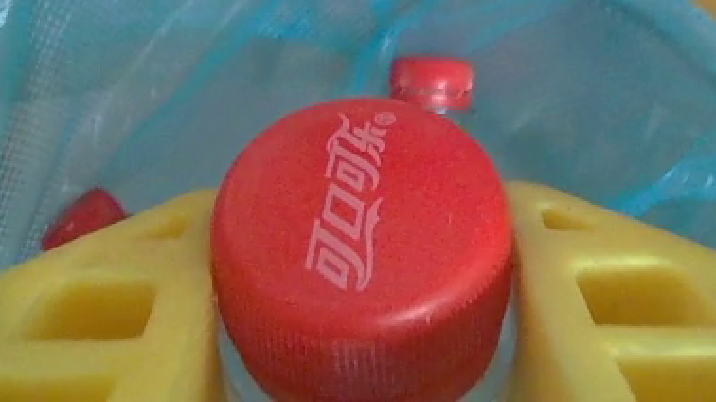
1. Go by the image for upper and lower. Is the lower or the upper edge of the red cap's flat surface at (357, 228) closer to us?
the lower edge
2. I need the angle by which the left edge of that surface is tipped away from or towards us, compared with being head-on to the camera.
towards us by 1°
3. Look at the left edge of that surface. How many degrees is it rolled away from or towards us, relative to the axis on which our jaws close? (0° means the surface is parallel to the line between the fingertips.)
towards us by 1°
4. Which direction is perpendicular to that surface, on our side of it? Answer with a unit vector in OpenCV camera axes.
[0.01, -0.64, -0.77]
